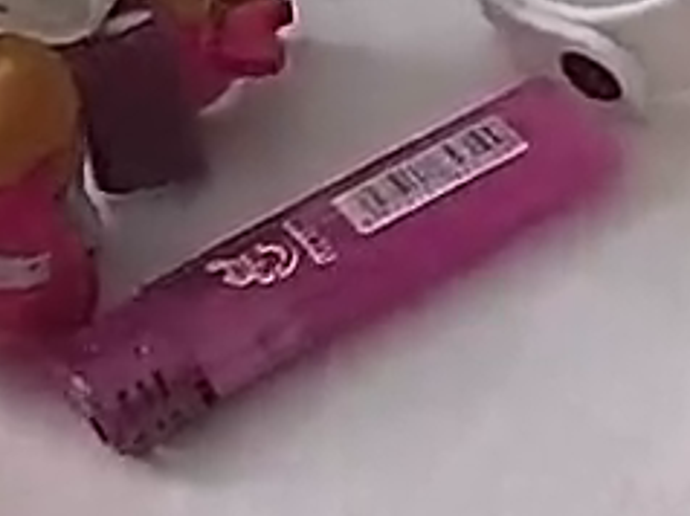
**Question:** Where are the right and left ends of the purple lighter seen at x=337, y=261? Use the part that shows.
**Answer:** x=604, y=114 and x=72, y=415

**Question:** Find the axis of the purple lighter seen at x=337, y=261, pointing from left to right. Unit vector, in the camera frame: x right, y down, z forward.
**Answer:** [0.83, -0.47, 0.29]

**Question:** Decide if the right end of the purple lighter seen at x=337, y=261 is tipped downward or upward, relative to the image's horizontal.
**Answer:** Up

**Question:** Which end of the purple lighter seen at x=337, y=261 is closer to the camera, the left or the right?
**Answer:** Left

